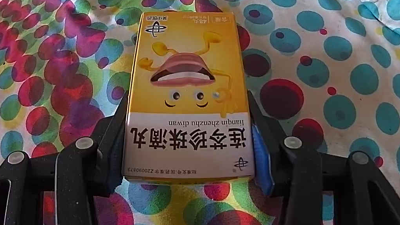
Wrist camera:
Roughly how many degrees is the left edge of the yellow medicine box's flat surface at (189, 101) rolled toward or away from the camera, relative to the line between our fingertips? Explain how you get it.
Normal (right, down, forward): (0.05, -0.34, -0.94)
Line between the fingertips: (1.00, -0.01, 0.05)
Result: 0°.
